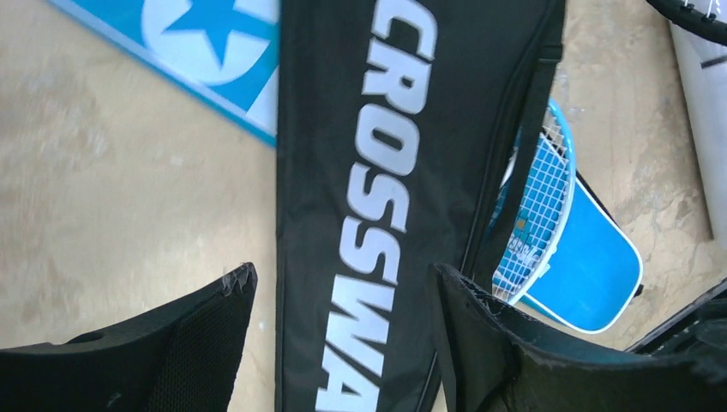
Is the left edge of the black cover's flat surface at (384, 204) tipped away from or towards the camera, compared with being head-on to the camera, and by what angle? 6° towards the camera
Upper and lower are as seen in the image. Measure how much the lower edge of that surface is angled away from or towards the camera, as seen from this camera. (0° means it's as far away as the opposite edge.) 1° away from the camera
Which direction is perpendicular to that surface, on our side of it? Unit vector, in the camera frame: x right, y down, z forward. (0.05, 0.02, -1.00)
